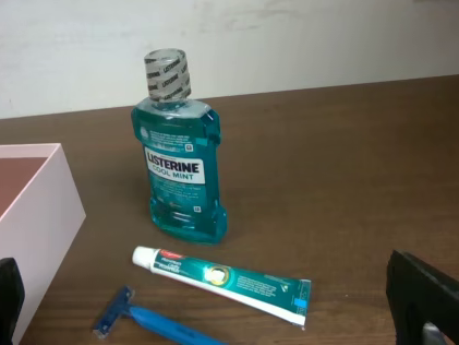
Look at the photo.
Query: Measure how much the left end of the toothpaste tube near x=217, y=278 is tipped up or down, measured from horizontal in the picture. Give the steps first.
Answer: Ends: left x=133, y=254; right x=308, y=305
Result: Up by 16 deg.
